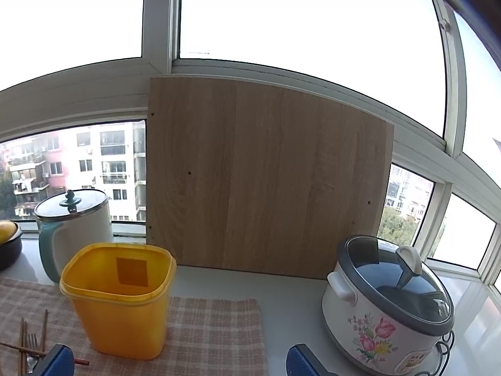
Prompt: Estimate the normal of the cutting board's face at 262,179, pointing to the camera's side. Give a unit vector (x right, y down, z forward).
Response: (0.13, 0.14, -0.98)

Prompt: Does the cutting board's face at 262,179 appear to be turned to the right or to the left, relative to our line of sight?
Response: to the right

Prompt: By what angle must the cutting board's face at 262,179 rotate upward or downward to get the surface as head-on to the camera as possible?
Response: turn it upward by 6°

